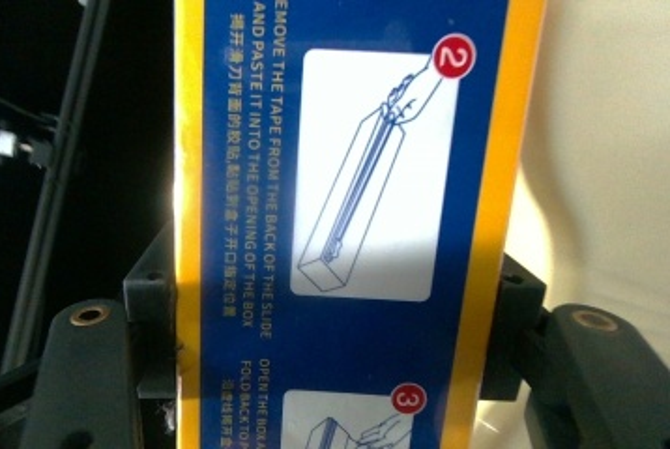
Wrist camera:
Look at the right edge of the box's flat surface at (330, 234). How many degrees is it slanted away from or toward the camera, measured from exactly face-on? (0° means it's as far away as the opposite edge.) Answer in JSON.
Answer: {"direction": "away", "degrees": 6}
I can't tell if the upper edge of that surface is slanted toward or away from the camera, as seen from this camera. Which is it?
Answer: toward
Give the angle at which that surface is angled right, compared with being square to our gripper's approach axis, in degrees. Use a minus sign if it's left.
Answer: -2
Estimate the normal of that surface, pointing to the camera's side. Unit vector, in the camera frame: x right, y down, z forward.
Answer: (0.11, 0.25, -0.96)
